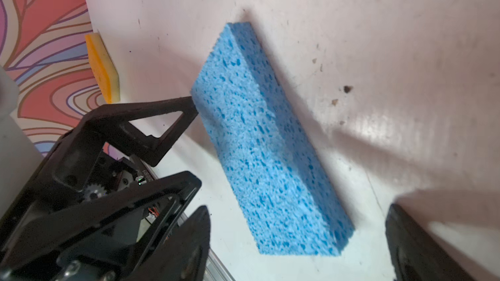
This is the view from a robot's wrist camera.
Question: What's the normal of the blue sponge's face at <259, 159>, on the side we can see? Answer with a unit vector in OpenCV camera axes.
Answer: [-0.78, 0.35, -0.52]

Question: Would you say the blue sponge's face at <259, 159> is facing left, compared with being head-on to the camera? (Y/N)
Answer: Y

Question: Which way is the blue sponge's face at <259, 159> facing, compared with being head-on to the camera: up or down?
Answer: down

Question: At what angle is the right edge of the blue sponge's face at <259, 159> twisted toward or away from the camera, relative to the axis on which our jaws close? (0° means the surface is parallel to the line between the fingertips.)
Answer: 41° toward the camera

